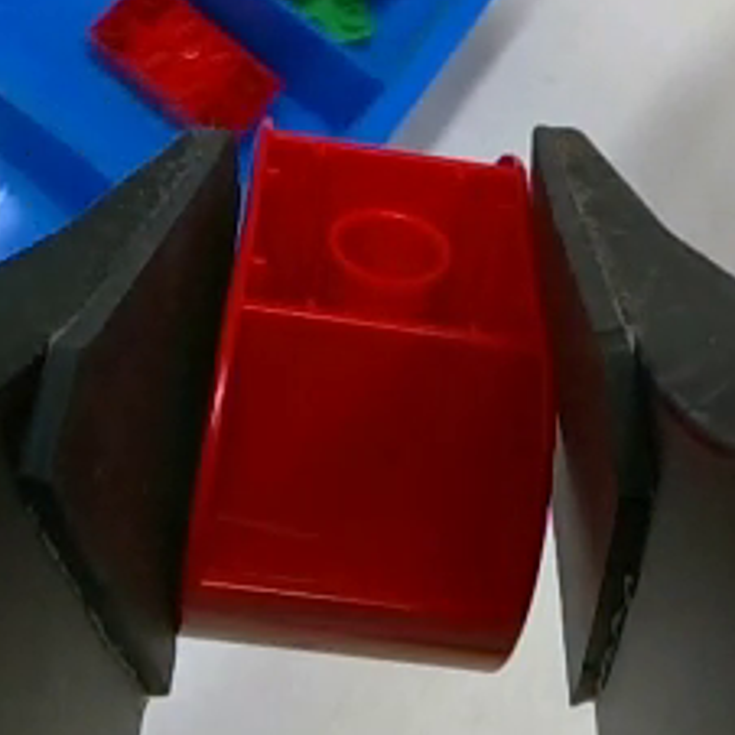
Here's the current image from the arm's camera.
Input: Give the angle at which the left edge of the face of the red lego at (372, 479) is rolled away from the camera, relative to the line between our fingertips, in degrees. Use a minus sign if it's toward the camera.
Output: -4
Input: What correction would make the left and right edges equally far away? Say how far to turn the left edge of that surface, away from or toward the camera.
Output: Turn it 1° away from the camera
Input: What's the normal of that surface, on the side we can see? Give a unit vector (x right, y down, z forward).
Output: x=0.02, y=0.06, z=-1.00
